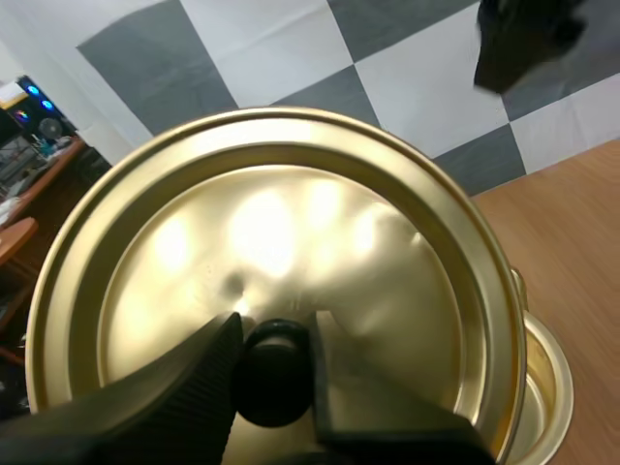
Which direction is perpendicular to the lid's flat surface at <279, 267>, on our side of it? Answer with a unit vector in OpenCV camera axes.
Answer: (-0.04, -0.10, -0.99)
